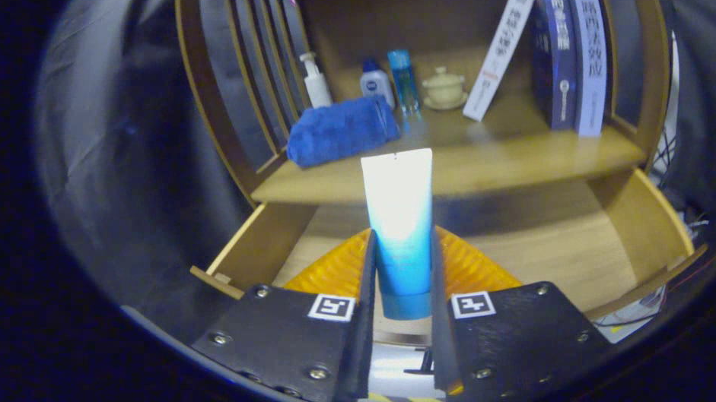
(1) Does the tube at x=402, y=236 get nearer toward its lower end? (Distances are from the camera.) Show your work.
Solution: Ends: lower x=408, y=320; upper x=396, y=150
Axis, upper to lower (right, down, forward): (0.05, 0.99, 0.11)
Result: nope
